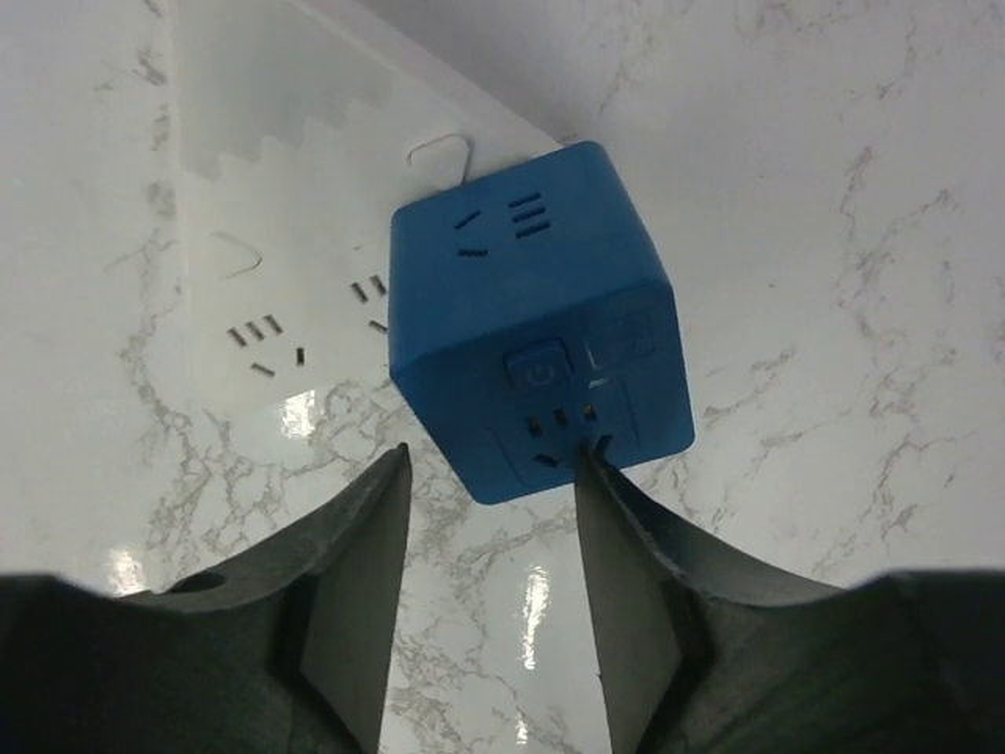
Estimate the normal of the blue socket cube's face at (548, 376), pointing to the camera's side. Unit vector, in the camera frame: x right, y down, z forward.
x=0.06, y=0.61, z=-0.79
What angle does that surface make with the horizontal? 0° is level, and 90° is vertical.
16°
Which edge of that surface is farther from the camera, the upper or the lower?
the lower edge
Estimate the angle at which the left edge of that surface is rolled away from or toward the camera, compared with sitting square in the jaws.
toward the camera by 3°
